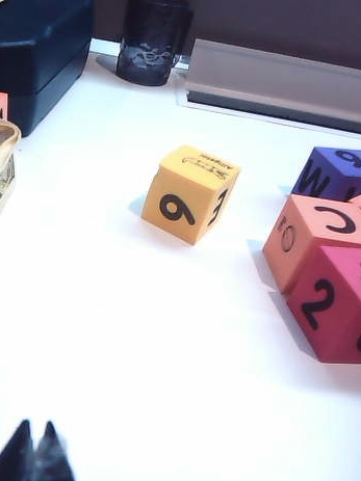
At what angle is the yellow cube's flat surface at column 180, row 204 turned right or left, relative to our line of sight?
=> Left by 29°
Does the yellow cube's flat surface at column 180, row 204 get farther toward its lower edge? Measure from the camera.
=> Yes
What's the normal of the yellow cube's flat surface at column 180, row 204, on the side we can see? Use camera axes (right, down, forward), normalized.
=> [-0.45, 0.41, -0.79]
